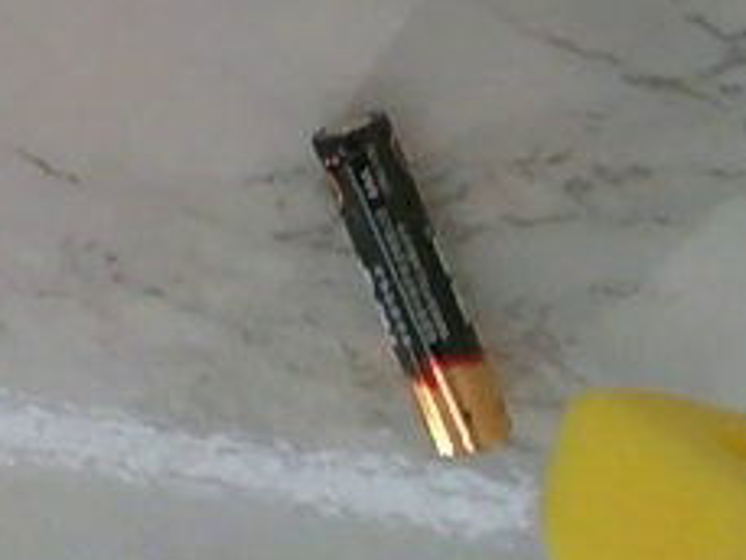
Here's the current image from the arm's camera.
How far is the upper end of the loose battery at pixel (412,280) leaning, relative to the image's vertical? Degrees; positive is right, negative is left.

-22

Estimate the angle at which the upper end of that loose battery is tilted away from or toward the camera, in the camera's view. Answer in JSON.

{"direction": "toward", "degrees": 19}

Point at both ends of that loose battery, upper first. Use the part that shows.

(348,122) and (482,451)

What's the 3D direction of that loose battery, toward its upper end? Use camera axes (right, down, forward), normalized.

x=-0.33, y=-0.89, z=-0.32

